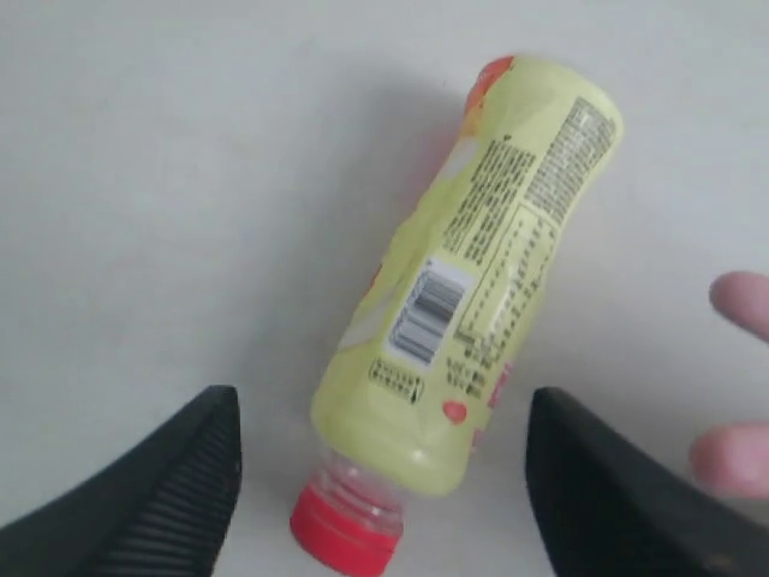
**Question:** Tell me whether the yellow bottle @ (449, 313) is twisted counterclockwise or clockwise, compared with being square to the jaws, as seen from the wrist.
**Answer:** CW

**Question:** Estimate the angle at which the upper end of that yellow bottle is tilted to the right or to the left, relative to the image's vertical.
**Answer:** right by 25°

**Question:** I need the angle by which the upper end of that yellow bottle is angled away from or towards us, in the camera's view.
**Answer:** away by 7°

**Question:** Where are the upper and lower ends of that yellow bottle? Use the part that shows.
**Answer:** (564, 66) and (332, 566)

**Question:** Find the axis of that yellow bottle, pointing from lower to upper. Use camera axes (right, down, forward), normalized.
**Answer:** [0.43, -0.90, 0.10]

